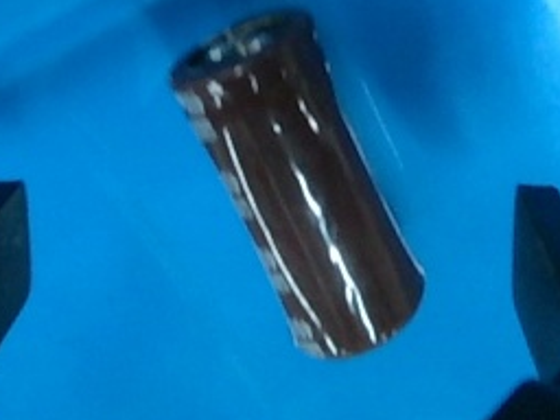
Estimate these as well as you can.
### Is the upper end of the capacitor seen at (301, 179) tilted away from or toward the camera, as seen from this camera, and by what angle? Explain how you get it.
Ends: upper (237, 23); lower (371, 350)
Axis, lower to upper (right, down, forward): [-0.37, -0.83, -0.43]
Result: toward by 25°

